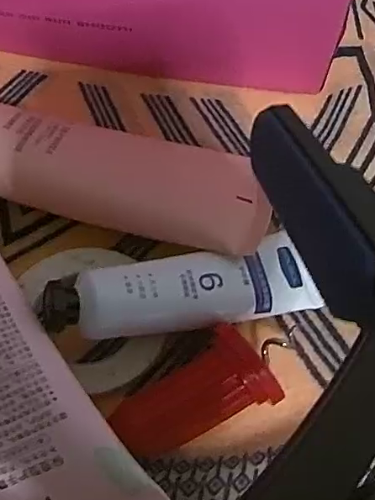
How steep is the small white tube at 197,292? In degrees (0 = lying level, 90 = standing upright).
23 degrees
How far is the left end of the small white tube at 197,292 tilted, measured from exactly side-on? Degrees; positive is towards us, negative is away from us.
33
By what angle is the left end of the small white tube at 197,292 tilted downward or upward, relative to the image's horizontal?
8 degrees down
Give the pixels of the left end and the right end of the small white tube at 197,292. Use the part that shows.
73,303 and 319,268
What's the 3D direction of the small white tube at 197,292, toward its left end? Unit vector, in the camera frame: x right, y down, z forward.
x=-0.86, y=0.05, z=-0.50
